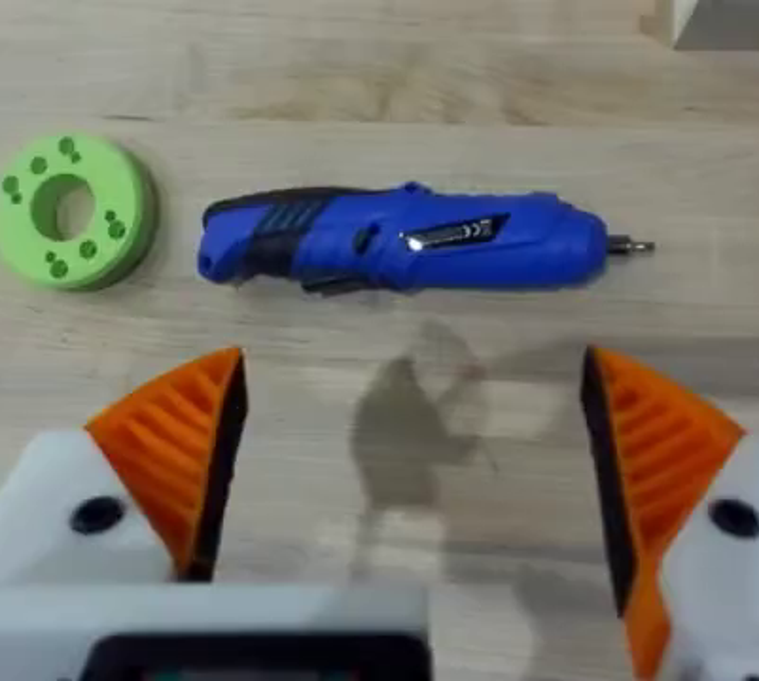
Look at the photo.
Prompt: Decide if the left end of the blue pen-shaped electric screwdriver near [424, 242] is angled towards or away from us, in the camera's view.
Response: Away.

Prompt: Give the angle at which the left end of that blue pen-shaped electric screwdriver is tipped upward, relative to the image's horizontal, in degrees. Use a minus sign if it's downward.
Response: 2

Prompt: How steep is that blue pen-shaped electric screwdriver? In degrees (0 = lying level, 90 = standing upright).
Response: 2 deg.

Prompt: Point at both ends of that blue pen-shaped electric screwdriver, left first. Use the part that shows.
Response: [199, 235] and [653, 249]

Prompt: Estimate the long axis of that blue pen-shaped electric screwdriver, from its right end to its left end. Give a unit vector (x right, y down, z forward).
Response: [-0.98, -0.06, 0.19]

